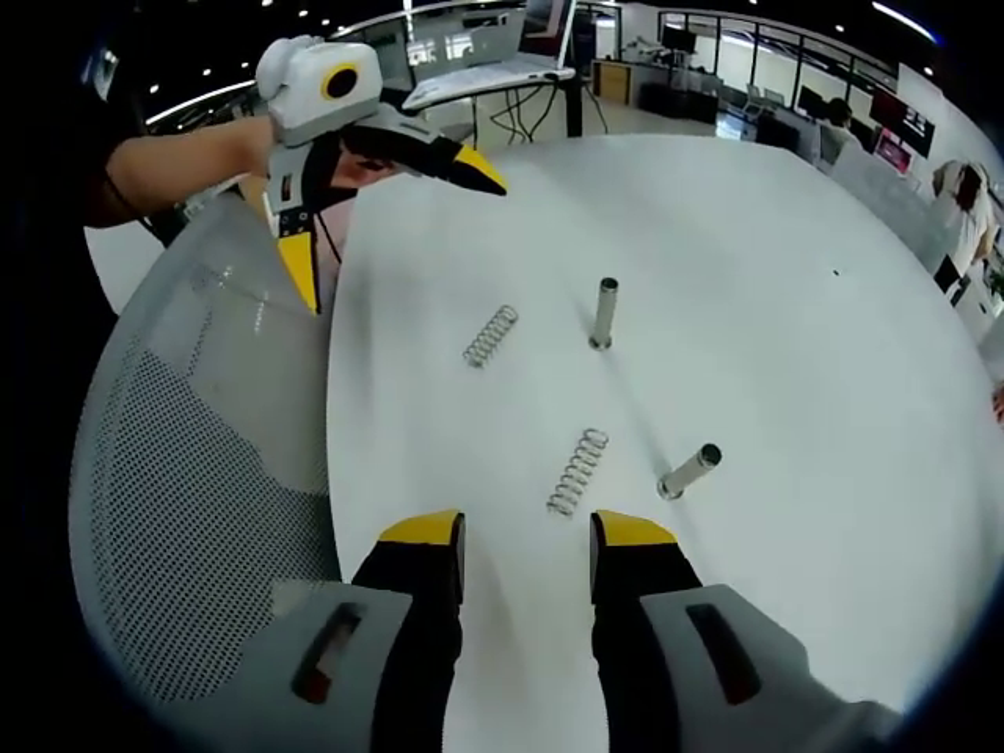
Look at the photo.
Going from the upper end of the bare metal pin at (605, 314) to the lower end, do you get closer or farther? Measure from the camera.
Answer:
Farther
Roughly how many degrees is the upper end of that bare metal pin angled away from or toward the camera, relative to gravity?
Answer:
Toward by 2°
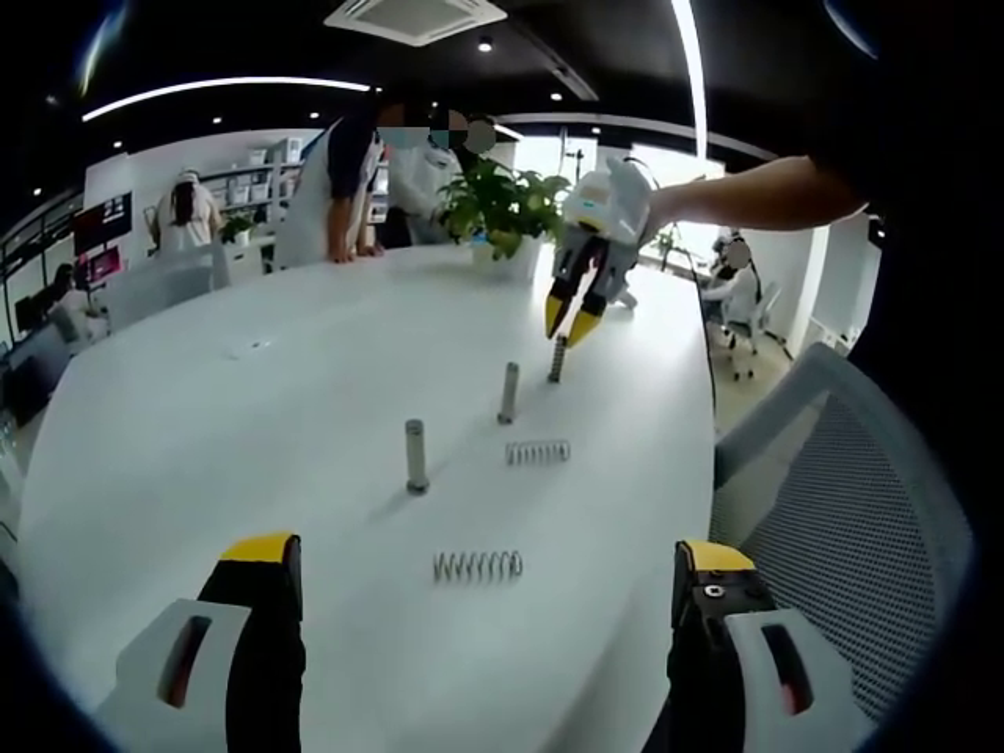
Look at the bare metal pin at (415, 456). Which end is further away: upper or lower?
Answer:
Lower
